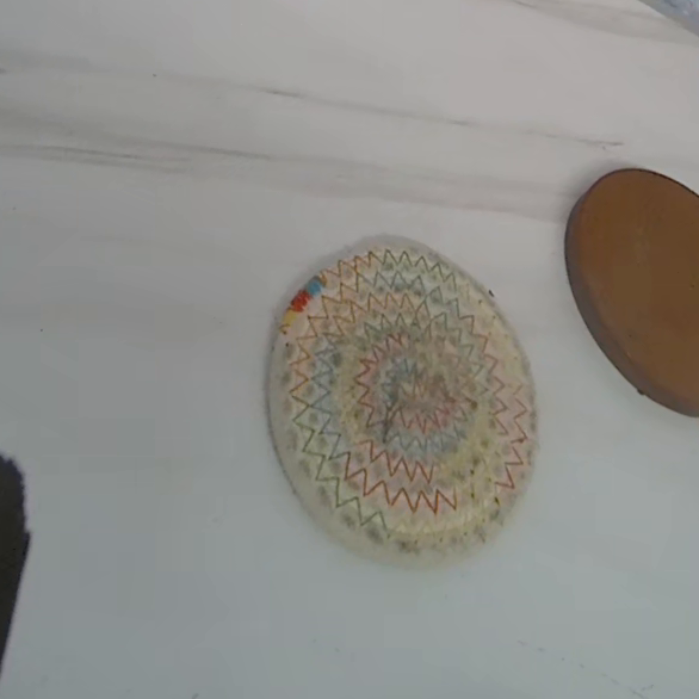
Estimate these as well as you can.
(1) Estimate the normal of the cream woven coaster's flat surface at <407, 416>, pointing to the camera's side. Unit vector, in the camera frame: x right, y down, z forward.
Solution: x=0.34, y=-0.34, z=-0.88
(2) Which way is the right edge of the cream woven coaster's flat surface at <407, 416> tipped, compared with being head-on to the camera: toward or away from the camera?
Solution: Away from the camera
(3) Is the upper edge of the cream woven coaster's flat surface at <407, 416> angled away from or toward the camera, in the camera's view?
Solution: Away from the camera
